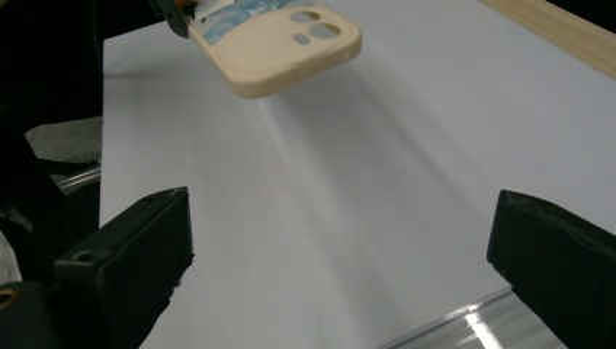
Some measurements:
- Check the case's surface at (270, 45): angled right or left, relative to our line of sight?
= Left.
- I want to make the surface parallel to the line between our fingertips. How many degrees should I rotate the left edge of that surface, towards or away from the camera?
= Turn it 6 deg towards the camera.
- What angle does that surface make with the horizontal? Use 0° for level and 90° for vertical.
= 4 deg.
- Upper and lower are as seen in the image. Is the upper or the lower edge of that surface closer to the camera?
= Lower.
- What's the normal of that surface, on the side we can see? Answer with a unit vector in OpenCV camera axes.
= (-0.09, -0.59, -0.81)
